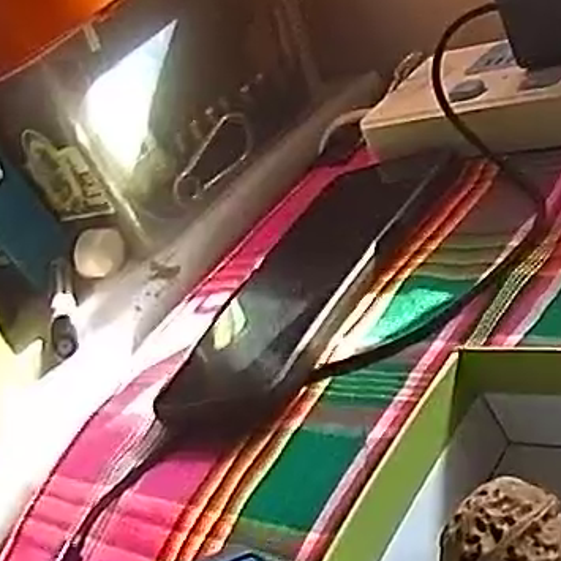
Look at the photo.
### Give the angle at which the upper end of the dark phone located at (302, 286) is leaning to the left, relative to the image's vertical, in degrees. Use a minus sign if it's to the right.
-40

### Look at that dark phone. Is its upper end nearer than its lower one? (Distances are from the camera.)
no

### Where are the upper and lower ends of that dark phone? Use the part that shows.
(437, 139) and (181, 445)

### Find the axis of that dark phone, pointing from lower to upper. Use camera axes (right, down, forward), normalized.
[0.57, -0.61, 0.54]

